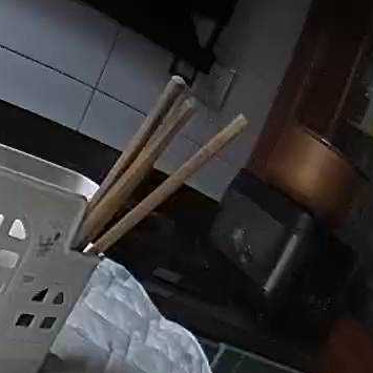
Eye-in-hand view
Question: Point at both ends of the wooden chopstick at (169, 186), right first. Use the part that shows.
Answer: (246, 117) and (91, 254)

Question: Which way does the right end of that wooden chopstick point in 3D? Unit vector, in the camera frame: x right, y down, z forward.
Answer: x=0.73, y=-0.60, z=-0.33

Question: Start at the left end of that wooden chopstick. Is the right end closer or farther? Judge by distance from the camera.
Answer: closer

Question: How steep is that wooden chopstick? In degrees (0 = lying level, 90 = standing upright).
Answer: 64°

